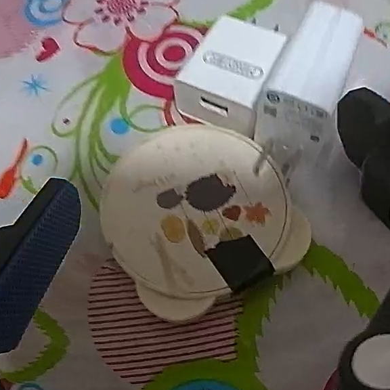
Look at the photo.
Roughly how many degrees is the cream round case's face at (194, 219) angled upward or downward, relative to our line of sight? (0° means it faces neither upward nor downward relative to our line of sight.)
21° upward

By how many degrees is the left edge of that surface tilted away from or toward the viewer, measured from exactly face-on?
3° away from the viewer

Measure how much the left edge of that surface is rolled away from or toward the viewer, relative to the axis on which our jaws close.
2° toward the viewer

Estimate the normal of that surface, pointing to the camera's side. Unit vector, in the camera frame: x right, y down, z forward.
[-0.05, -0.41, -0.91]

